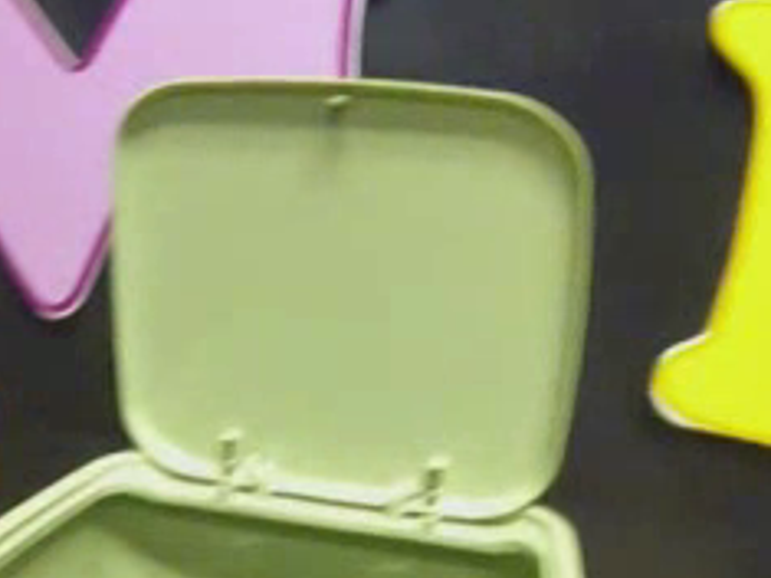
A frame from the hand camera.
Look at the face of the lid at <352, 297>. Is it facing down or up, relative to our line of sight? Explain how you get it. Normal (right, down, forward): x=-0.18, y=0.16, z=-0.97
Result: Down.
